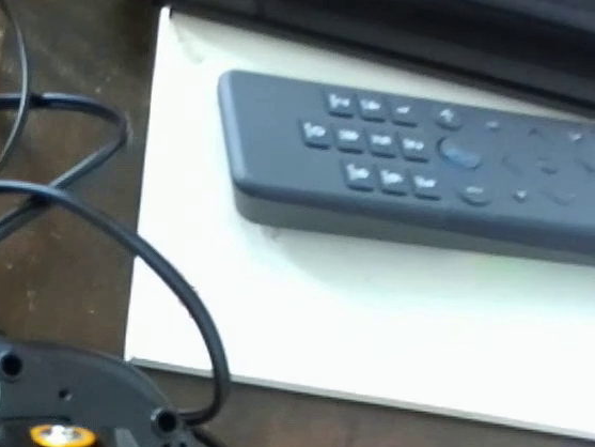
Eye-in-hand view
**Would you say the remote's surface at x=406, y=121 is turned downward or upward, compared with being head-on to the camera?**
Up

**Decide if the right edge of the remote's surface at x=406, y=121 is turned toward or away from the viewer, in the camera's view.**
Away

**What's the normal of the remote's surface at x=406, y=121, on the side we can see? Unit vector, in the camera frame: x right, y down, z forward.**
[0.47, -0.58, -0.67]

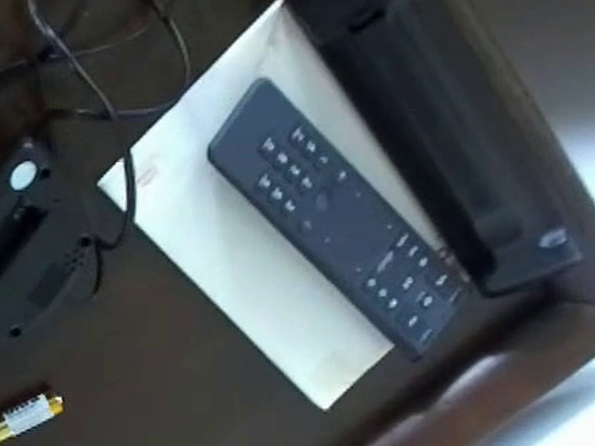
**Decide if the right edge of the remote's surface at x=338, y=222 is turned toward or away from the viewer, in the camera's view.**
Away

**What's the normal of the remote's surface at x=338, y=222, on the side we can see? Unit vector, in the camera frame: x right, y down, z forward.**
[0.61, 0.08, -0.79]

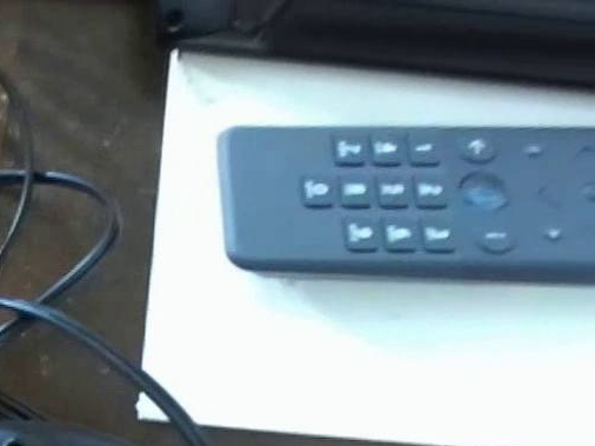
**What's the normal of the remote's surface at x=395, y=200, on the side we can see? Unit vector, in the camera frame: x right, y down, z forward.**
[0.31, -0.50, -0.81]

